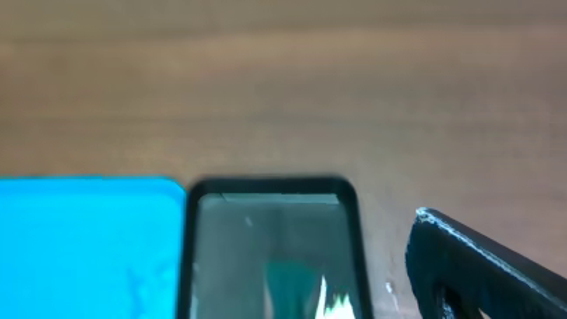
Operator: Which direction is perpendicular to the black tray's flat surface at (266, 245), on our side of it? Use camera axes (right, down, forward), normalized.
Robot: [-0.06, -0.47, -0.88]
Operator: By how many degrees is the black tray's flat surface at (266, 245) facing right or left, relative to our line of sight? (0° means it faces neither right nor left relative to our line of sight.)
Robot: 5 degrees left
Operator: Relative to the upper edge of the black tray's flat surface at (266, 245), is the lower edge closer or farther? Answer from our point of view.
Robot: Closer
